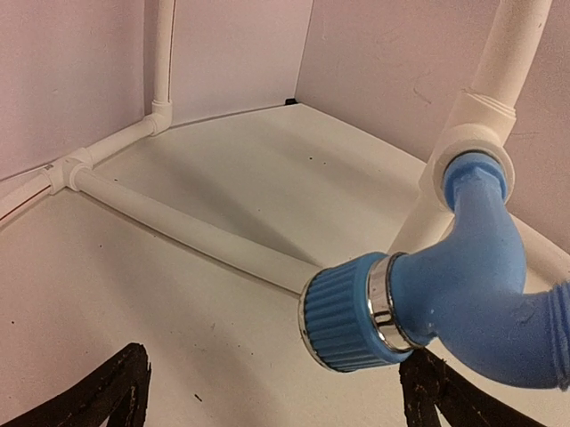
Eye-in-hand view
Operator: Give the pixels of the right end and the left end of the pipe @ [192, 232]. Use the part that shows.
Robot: [314, 285] and [73, 173]
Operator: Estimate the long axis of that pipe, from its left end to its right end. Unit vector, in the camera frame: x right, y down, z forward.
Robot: [0.91, 0.34, -0.22]
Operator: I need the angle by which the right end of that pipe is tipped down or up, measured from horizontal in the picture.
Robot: 25 degrees down
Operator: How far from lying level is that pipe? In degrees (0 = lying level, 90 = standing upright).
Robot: 1 degree
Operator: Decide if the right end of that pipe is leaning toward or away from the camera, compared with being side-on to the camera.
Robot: toward the camera
